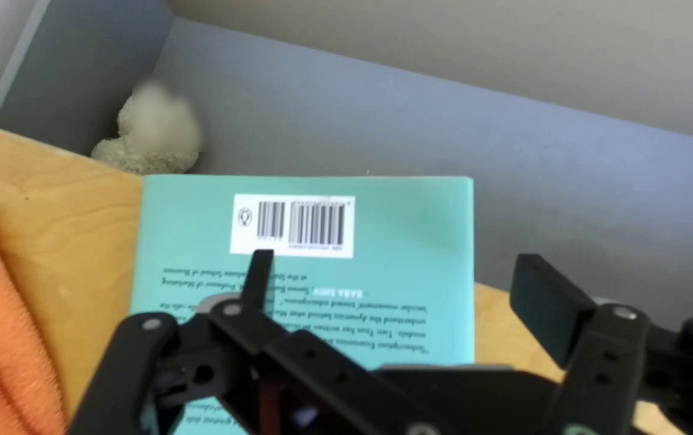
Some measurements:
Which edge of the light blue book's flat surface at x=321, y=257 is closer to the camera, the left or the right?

right

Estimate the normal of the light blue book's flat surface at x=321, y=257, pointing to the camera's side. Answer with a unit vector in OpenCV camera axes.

x=-0.09, y=-0.18, z=-0.98

